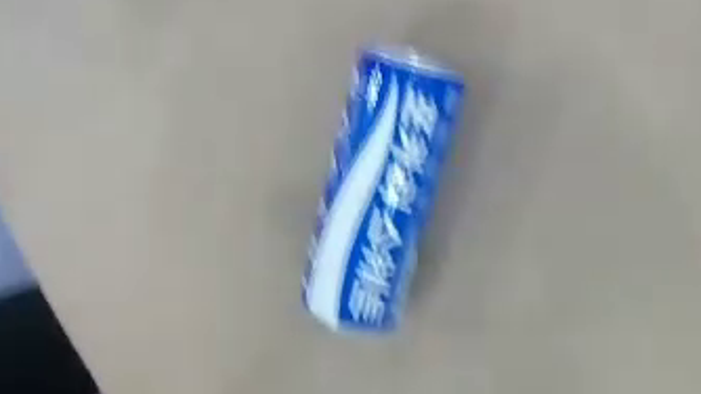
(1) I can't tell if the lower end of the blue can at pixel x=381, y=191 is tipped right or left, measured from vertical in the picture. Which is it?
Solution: Left.
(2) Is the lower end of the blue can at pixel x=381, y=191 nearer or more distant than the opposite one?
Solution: More distant.
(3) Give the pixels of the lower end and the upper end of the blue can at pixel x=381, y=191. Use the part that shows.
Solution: x=344, y=330 and x=421, y=53
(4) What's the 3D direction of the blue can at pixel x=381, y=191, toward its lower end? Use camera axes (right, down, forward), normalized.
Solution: [-0.25, 0.95, 0.18]
